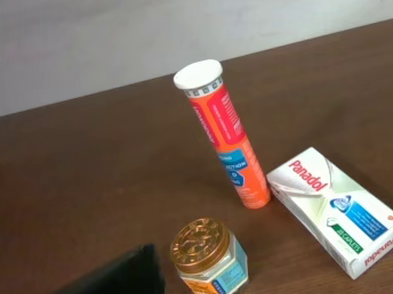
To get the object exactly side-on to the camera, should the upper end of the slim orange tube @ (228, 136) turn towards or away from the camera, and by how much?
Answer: Turn it away from the camera by 37 degrees.
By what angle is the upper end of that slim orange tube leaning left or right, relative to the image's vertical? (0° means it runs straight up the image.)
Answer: Left by 27 degrees.
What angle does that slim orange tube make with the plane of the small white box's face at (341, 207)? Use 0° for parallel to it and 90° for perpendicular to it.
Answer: 88 degrees.
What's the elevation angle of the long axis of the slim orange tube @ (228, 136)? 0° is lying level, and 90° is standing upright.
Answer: 87 degrees.
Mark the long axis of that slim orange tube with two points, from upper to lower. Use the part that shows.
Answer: (191, 64) and (263, 205)
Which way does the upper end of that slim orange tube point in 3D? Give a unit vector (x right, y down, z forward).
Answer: (-0.41, -0.71, -0.57)
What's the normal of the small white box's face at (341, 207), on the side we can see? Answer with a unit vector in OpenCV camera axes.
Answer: (-0.39, -0.74, -0.56)
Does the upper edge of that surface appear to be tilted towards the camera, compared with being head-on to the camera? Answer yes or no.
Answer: No.
